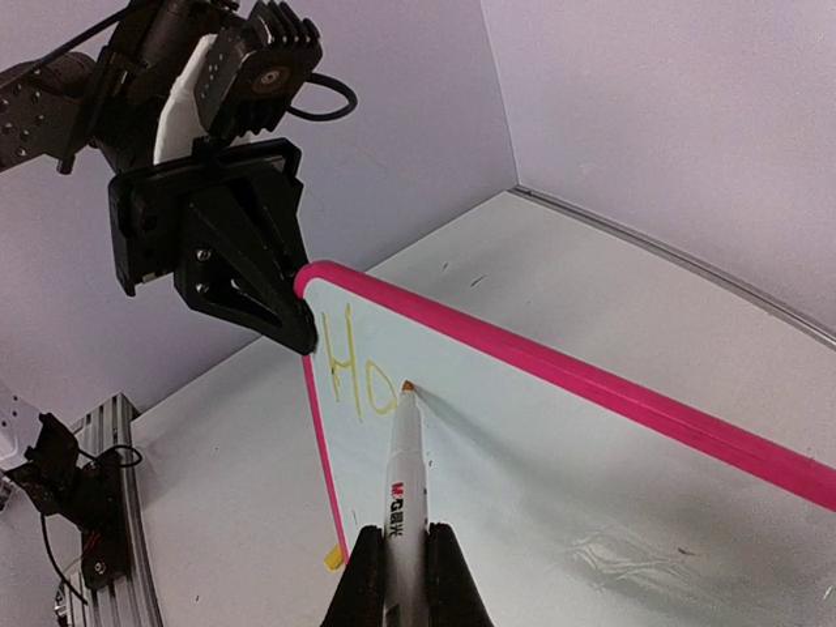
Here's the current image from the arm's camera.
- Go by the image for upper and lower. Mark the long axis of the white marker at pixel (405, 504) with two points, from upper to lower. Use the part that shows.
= (406, 382) and (404, 626)
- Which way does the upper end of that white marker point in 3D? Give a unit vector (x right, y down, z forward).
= x=-0.02, y=-0.36, z=0.93
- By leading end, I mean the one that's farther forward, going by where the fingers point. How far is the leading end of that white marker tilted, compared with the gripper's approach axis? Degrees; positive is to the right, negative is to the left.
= 0
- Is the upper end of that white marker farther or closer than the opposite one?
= farther
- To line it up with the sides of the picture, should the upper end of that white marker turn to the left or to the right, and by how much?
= 0 degrees
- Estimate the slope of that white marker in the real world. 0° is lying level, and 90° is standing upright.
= 19 degrees
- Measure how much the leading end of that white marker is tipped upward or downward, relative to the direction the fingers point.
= 5 degrees downward
